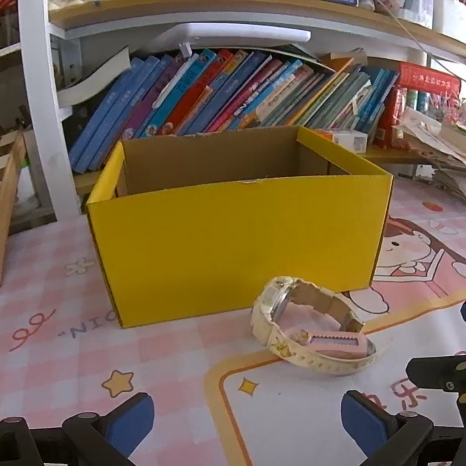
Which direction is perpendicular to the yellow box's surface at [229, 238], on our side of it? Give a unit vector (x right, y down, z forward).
x=0.20, y=0.47, z=-0.86
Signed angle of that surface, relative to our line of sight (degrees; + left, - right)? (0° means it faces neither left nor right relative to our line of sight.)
-13
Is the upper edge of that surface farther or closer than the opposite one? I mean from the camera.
Closer.
